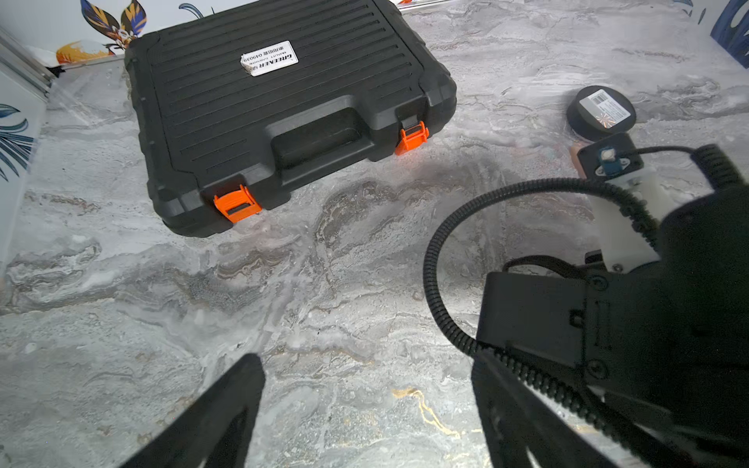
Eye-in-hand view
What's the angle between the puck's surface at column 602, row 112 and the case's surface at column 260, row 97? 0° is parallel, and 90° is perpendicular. 1°.
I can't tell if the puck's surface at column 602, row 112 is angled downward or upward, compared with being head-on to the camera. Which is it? Up.
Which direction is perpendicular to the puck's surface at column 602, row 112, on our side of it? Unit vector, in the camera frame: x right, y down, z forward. [0.02, -0.35, -0.94]
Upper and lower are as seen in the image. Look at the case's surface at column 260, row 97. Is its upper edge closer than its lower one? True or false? False.
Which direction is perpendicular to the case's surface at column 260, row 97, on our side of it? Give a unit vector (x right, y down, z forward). [0.02, -0.34, -0.94]
